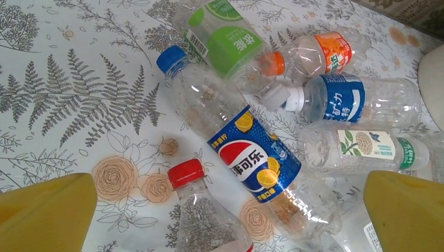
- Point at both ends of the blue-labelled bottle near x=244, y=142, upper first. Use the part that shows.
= x=163, y=51 and x=339, y=251
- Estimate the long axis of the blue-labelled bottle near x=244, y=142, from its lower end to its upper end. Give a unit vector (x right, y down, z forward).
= x=-0.66, y=-0.75, z=0.02
